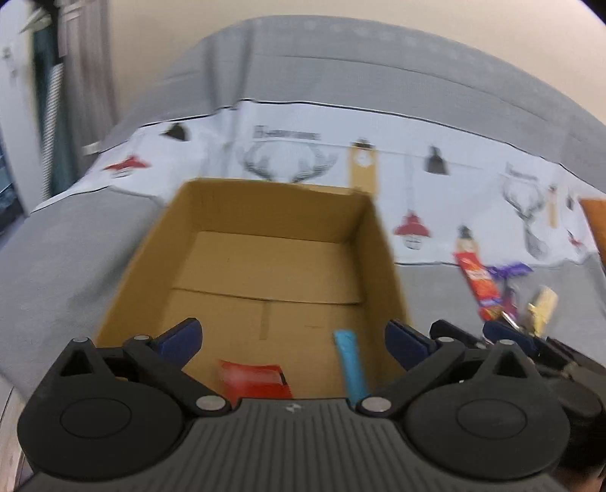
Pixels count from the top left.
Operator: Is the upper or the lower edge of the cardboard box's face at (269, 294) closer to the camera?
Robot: Lower.
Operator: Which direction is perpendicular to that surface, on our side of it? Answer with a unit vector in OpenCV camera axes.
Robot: (0.10, -0.73, -0.68)
